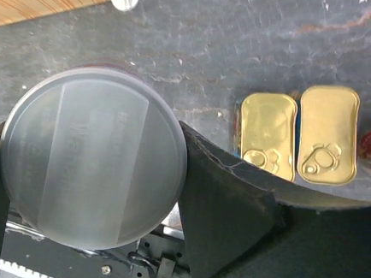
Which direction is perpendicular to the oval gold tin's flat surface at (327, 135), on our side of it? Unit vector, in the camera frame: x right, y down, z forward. [0.04, 0.14, -0.99]
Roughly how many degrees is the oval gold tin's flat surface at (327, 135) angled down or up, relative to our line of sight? 7° down
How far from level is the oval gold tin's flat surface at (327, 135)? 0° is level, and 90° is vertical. 2°
